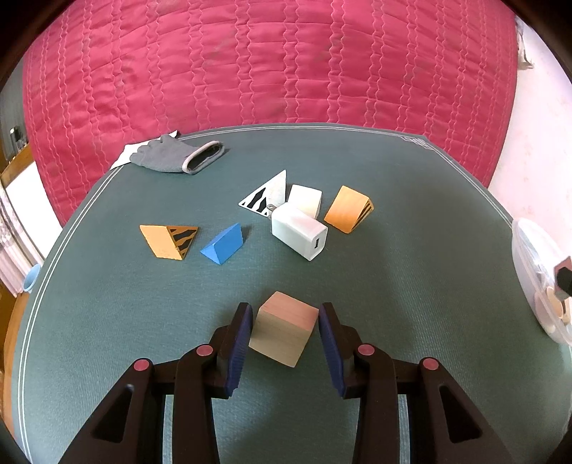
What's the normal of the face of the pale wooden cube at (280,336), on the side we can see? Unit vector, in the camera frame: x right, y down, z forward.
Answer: [-0.34, 0.18, -0.92]
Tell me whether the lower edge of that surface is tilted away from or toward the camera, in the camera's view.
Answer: away
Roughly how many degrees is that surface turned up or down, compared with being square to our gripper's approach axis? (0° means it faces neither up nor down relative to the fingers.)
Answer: 1 deg down
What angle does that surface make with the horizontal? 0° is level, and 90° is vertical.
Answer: 60 deg
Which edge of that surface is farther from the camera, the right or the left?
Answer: left
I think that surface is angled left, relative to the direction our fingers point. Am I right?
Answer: yes
